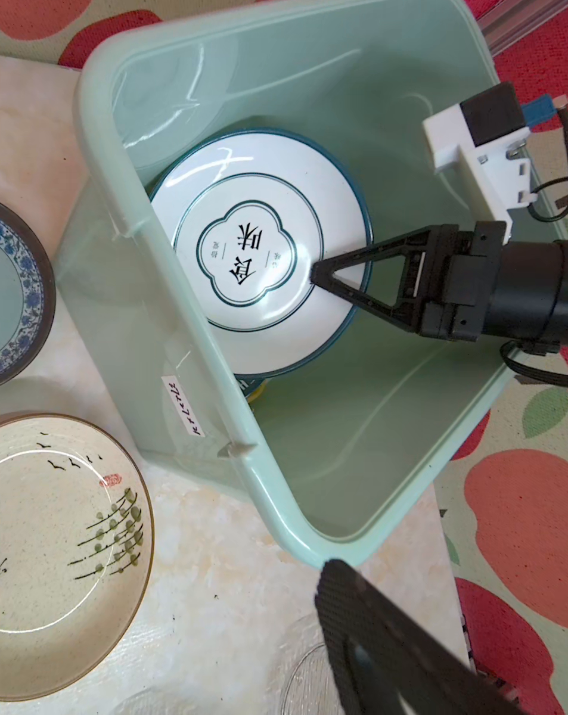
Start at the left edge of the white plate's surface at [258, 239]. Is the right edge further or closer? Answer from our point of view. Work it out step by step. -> Normal (right, down, forward): x=0.37, y=0.19, z=-0.91
Result: further
